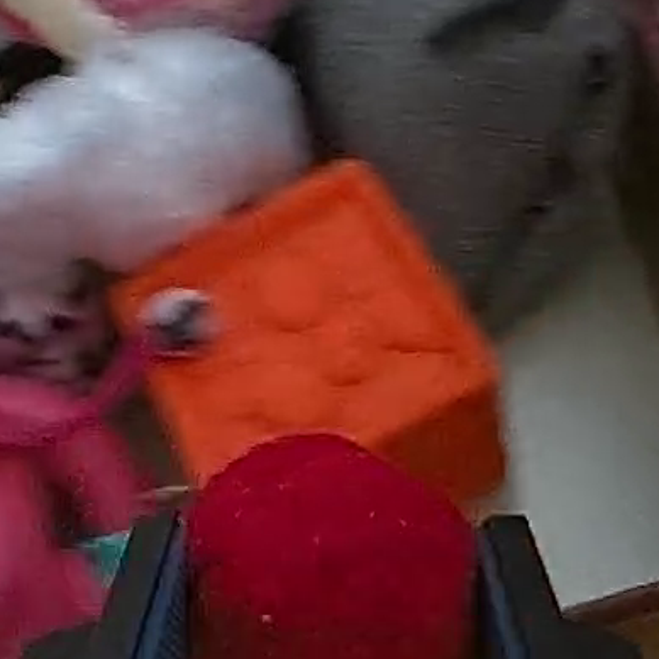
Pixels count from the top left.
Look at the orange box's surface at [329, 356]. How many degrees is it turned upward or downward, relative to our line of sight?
28° upward
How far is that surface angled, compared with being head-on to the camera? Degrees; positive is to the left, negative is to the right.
10
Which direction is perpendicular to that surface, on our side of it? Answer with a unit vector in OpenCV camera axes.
x=-0.16, y=-0.49, z=-0.86
